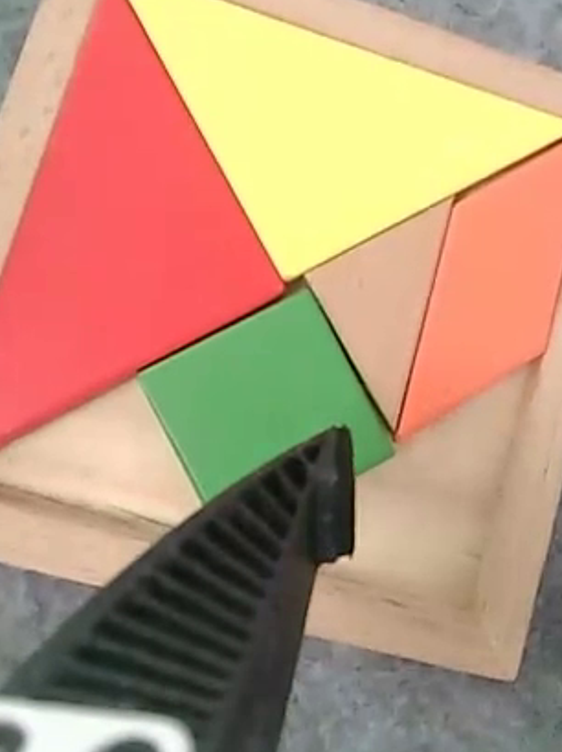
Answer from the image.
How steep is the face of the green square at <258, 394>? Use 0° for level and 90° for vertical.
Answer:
3°.
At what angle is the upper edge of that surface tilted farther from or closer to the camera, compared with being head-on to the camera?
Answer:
4° farther.
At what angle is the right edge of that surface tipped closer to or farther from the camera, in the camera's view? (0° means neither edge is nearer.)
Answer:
2° closer.
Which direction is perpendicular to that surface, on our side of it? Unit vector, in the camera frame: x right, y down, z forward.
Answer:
[-0.01, -0.09, -1.00]
